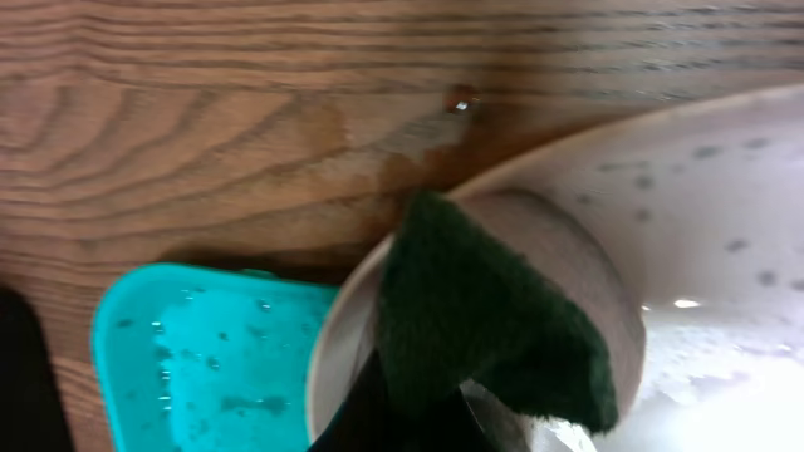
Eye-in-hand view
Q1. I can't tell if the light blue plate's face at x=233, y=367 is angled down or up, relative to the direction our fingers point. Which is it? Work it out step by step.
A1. Normal (right, down, forward): x=-0.29, y=0.29, z=-0.91
Fingers: x=0.01, y=-0.44, z=0.90
Result: Up.

